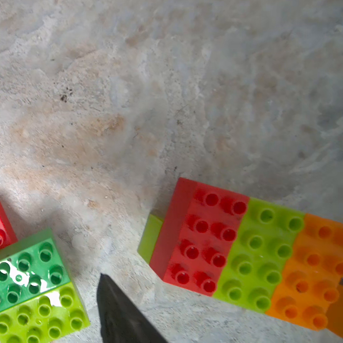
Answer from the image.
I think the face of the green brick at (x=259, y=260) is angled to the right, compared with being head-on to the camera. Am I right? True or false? true
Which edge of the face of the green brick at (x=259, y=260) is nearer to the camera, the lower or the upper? upper
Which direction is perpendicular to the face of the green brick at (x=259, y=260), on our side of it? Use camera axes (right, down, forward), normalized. (0.43, 0.10, -0.90)
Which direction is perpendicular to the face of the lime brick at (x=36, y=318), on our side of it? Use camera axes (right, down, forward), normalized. (0.52, 0.18, -0.83)
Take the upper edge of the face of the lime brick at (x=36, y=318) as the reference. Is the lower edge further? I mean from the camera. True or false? true
